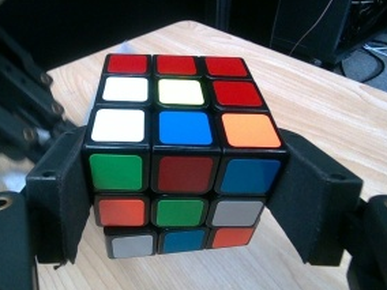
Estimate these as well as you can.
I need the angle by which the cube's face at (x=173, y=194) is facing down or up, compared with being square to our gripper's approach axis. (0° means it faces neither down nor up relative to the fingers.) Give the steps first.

Normal (right, down, forward): [0.13, 0.66, -0.74]
Fingers: [-0.15, -0.33, 0.93]
Result: down by 22°

